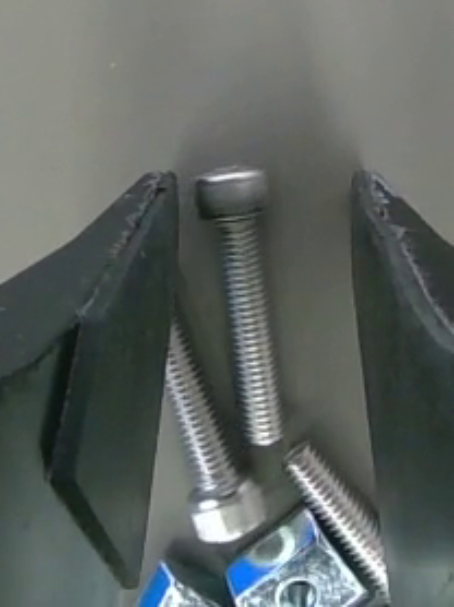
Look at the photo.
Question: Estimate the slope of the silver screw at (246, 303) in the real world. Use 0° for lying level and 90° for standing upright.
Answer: 0°

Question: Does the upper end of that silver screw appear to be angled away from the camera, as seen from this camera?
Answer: No

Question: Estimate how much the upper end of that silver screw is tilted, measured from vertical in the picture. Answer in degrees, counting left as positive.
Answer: 8

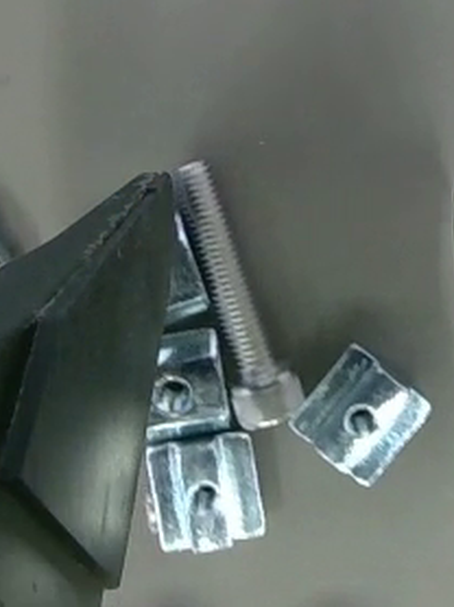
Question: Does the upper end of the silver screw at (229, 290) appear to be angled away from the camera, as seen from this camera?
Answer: No

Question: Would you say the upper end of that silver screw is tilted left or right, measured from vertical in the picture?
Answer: Left

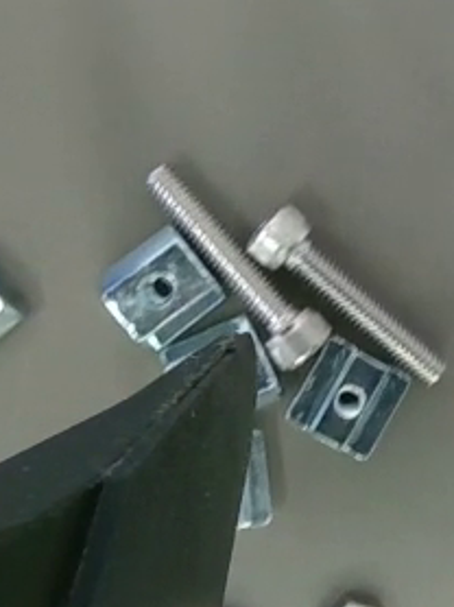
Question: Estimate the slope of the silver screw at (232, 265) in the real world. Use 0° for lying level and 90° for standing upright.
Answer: 2°

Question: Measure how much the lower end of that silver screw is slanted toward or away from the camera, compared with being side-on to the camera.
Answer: 3° toward the camera

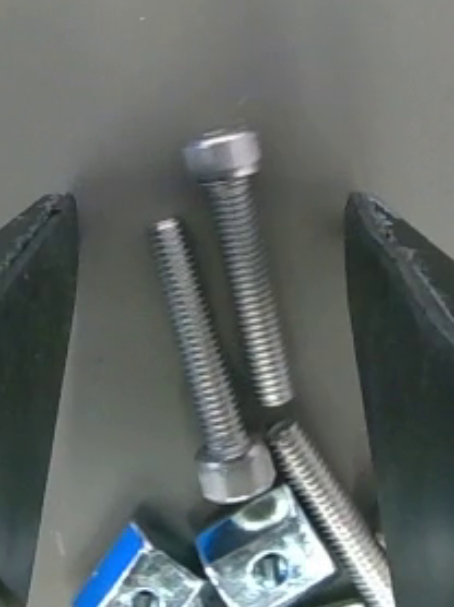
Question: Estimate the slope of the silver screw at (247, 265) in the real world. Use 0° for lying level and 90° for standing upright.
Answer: 2°

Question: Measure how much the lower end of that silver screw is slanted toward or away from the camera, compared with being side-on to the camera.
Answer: 12° away from the camera

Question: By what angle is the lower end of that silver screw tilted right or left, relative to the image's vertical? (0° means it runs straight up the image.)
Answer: 12° right

